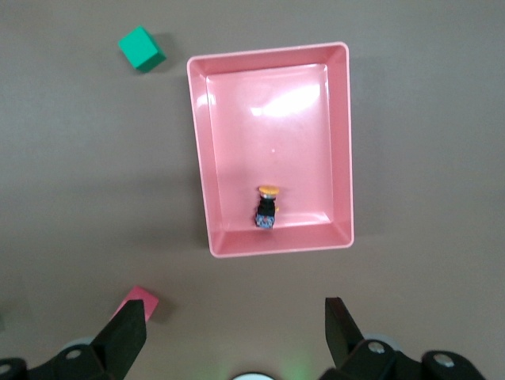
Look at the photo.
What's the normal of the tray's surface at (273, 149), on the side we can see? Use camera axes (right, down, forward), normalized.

x=-0.04, y=0.23, z=-0.97

